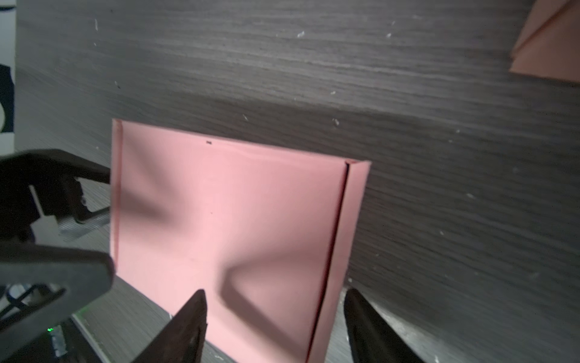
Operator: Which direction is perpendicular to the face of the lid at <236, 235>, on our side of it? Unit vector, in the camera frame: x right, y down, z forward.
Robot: [-0.38, 0.06, -0.92]
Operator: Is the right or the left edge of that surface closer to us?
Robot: Right.
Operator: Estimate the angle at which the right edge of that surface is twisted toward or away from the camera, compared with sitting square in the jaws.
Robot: 26 deg toward.
